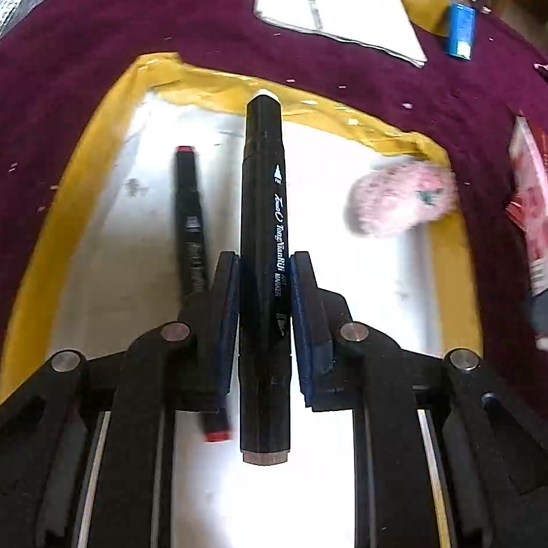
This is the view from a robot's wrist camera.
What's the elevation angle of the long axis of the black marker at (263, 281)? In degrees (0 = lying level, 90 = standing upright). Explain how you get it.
Ends: upper (262, 94); lower (264, 465)
Axis, lower to upper (right, down, forward): [-0.02, -0.97, 0.25]
Up: [0.29, -0.28, -0.91]
Result: 2°

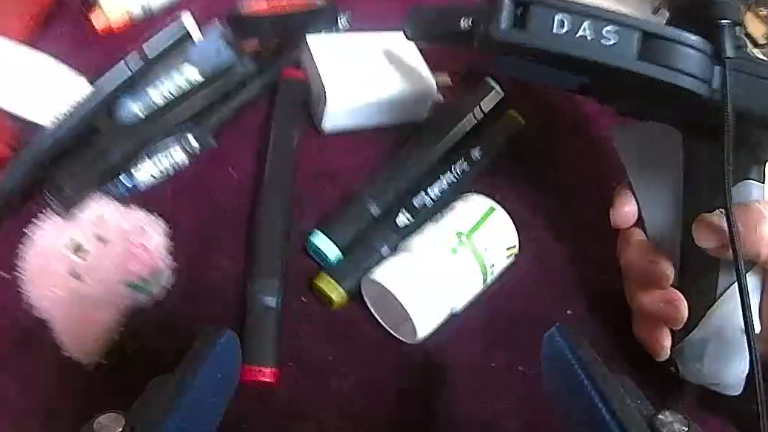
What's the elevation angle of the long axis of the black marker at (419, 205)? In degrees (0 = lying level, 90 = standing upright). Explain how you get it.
Ends: left (319, 297); right (518, 113)
Axis, right to left (right, down, forward): [-0.65, 0.57, -0.51]
Up: [0.23, -0.50, -0.83]
Result: 0°

